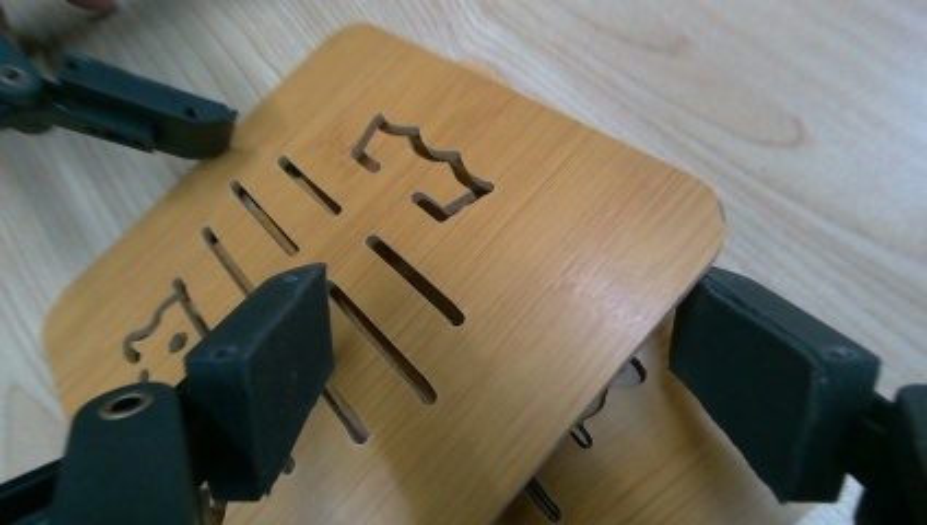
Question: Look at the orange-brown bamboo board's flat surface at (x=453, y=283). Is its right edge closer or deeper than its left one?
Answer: closer

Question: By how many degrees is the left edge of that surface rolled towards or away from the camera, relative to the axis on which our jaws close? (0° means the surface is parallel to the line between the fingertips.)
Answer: 17 deg away

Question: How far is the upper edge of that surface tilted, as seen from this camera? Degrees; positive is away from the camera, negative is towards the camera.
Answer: 20

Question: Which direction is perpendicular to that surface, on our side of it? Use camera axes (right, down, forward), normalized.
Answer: x=-0.28, y=-0.37, z=-0.89

